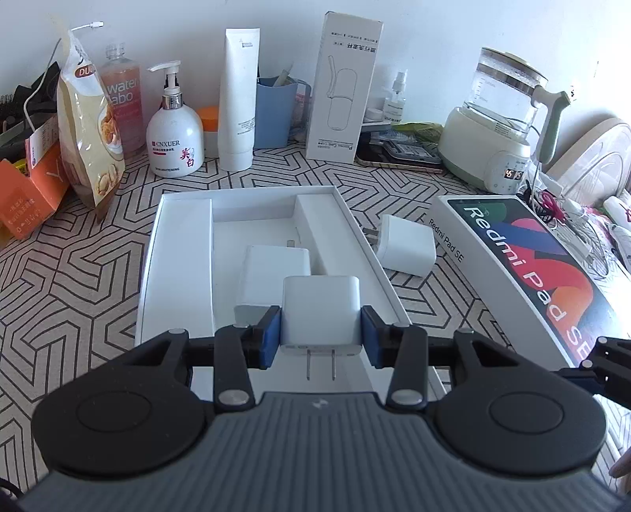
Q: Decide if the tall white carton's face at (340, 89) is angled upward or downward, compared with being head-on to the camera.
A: down
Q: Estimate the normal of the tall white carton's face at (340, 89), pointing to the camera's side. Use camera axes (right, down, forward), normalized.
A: [0.03, 0.71, -0.71]
